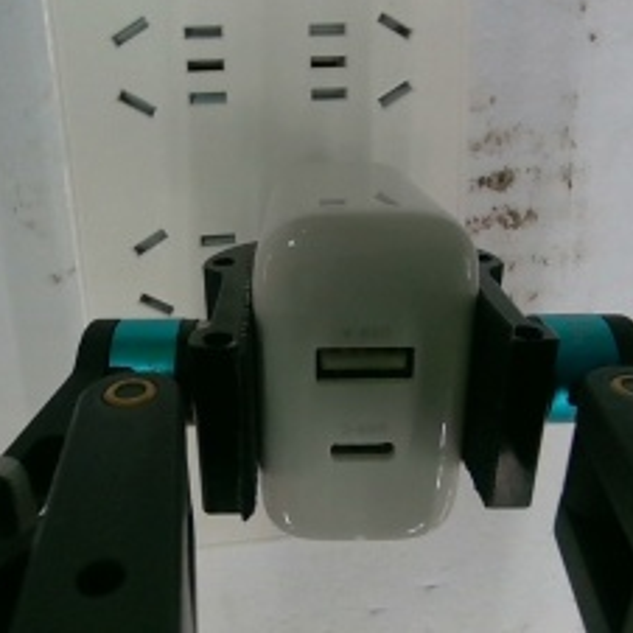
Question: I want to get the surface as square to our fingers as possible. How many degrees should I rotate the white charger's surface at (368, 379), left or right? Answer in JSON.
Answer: {"turn": "none", "degrees": 0}

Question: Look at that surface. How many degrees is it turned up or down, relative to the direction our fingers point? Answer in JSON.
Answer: {"direction": "none", "degrees": 0}

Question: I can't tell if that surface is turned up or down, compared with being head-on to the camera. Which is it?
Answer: Down.

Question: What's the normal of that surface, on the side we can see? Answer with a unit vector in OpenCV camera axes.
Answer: x=0.05, y=0.32, z=-0.94

